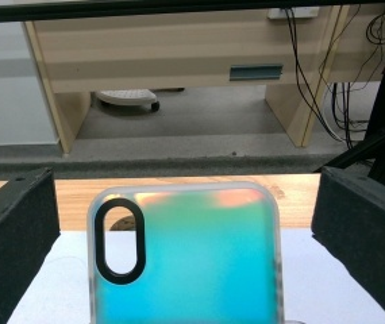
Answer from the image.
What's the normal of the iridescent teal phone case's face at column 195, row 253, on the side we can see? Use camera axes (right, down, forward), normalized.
(0.10, -0.03, -0.99)
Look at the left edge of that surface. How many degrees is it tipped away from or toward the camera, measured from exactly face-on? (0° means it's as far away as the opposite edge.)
6° toward
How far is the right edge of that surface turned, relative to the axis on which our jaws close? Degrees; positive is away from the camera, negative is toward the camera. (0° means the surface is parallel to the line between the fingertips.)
-1
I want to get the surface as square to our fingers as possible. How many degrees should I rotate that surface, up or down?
turn it 20° down
